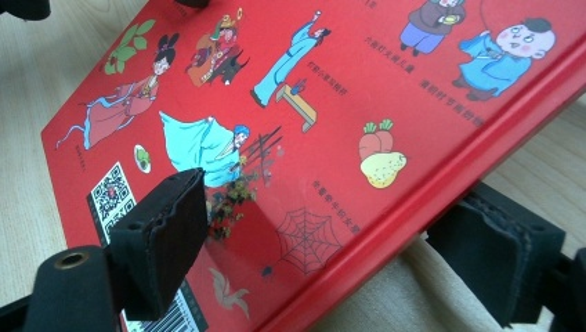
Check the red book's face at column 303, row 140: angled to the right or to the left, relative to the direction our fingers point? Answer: Left.
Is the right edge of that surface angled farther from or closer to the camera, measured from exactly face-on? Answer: Closer.
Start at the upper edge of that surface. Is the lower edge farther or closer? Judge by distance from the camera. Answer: Closer.
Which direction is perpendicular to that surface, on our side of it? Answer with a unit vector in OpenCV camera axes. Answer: x=-0.43, y=-0.26, z=-0.86
